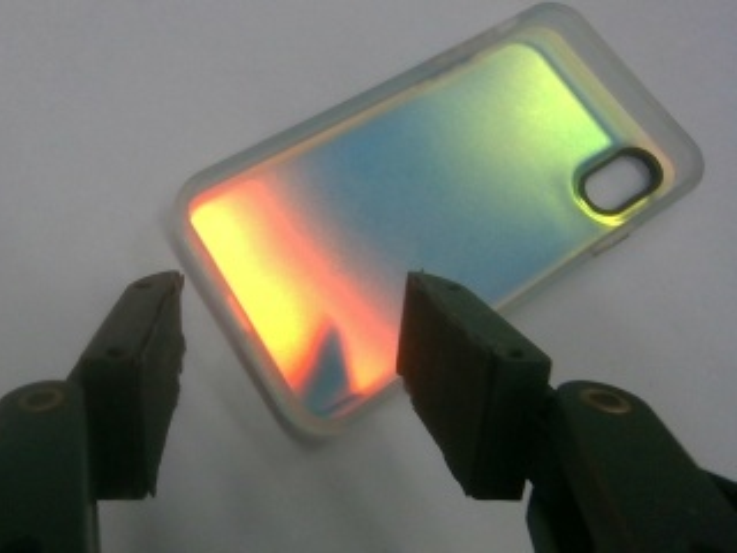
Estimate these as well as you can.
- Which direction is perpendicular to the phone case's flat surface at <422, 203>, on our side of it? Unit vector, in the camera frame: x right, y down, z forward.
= [0.33, -0.24, -0.91]
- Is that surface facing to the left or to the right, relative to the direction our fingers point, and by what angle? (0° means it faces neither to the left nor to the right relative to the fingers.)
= 7° right
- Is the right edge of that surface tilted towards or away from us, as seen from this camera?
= Away
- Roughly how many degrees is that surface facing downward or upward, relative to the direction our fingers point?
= 32° up
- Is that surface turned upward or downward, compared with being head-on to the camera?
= Up
